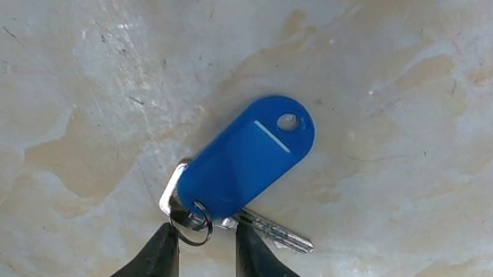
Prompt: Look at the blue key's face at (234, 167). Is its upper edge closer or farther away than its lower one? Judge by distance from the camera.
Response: Closer

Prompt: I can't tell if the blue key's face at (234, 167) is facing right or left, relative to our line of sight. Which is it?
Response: Left

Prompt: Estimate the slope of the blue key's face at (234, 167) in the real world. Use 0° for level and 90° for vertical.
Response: 3°

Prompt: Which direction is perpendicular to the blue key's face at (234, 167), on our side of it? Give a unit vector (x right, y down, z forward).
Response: [-0.10, 0.41, -0.91]

